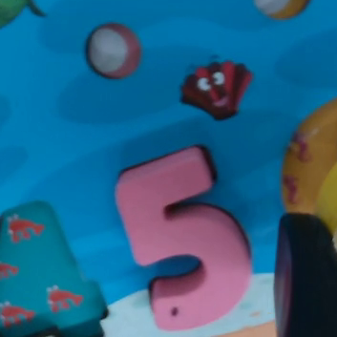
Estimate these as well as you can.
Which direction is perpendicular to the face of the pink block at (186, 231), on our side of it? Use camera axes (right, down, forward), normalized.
x=0.06, y=0.27, z=-0.96

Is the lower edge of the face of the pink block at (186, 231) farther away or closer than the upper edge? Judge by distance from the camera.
farther away

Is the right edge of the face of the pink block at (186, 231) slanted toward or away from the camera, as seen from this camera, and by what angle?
5° away from the camera

